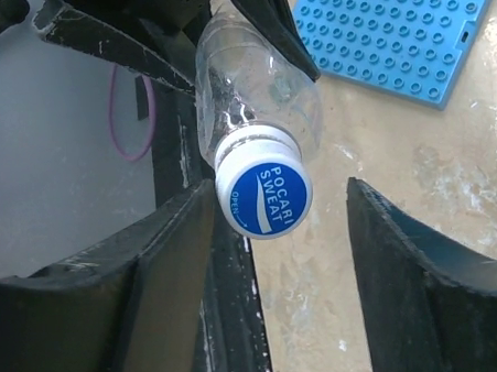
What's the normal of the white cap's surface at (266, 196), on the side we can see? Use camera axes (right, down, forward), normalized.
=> [0.13, 0.37, -0.92]
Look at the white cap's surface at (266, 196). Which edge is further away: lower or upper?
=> lower
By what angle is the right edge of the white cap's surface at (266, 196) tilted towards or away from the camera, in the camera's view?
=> away by 11 deg
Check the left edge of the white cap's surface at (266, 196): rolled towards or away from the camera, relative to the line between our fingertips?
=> towards
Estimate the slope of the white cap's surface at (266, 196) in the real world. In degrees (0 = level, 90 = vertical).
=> 51 deg
